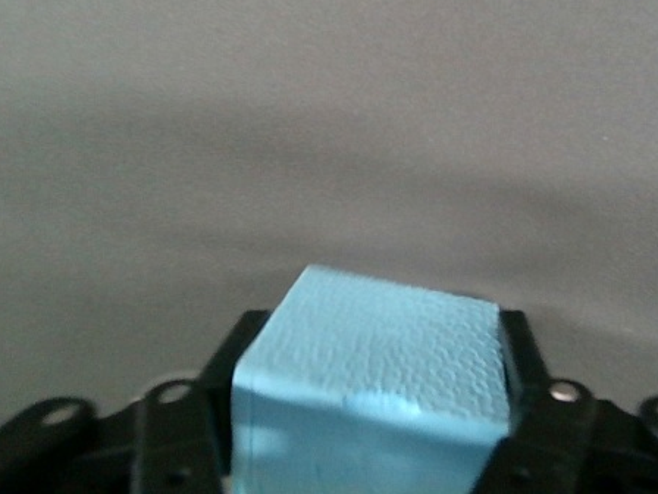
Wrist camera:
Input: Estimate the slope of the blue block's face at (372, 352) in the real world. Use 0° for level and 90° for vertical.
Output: 86°
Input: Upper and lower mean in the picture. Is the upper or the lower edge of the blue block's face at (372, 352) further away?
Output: Upper
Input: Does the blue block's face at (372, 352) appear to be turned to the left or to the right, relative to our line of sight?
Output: Right
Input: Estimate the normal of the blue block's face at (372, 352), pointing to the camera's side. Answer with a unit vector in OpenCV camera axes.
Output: x=0.10, y=-0.90, z=-0.42
